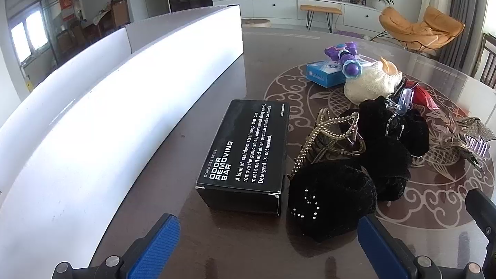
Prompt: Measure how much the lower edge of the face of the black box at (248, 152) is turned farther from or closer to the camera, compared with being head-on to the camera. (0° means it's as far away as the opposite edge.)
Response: closer by 42°

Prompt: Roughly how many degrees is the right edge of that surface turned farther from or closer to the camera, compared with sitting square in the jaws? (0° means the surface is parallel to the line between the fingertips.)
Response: closer by 2°

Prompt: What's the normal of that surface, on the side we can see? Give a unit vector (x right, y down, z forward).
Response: [-0.08, -0.71, -0.69]

